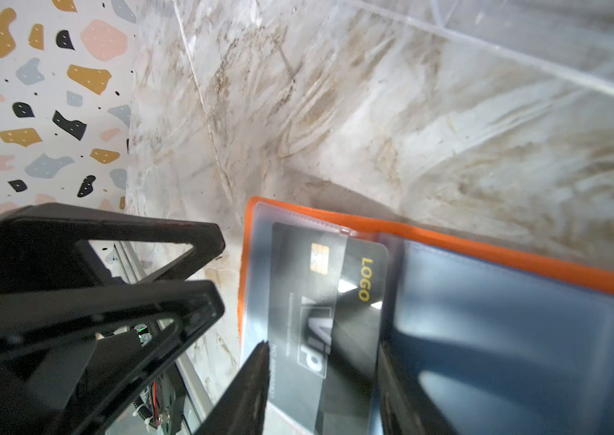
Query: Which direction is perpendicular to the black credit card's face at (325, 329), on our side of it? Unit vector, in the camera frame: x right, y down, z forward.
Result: [-0.58, 0.05, -0.81]
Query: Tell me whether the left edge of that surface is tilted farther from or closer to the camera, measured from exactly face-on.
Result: Farther from the camera.
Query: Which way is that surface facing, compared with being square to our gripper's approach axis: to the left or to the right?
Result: To the left.
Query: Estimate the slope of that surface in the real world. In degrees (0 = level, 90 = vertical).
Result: 10 deg.
